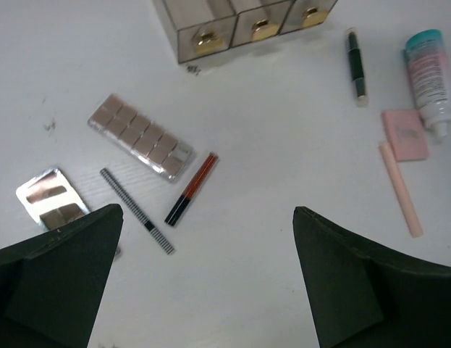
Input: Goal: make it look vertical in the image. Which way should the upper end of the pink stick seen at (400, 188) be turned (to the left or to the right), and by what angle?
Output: turn it to the right by 20 deg
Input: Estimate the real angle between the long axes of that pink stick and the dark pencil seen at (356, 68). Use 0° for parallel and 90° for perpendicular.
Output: 12 deg
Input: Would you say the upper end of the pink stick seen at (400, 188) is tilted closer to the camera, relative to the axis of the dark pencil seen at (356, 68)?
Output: yes
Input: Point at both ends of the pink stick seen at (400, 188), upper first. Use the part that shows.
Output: (383, 142) and (417, 236)
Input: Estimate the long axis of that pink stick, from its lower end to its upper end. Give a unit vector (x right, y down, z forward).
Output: (-0.25, -0.95, 0.18)
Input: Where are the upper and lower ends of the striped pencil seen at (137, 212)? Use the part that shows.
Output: (101, 169) and (172, 253)
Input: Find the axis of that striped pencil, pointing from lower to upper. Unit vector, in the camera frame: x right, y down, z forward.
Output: (-0.67, -0.74, 0.08)
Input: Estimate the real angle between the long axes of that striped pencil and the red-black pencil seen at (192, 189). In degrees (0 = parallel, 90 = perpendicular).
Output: 75 deg
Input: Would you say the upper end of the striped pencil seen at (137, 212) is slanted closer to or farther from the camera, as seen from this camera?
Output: farther from the camera
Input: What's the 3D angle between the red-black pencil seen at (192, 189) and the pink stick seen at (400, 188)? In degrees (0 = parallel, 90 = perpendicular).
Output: 47 deg
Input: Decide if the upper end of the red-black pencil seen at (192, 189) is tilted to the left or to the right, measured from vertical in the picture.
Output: to the right
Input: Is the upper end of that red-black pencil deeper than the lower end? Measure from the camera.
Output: yes
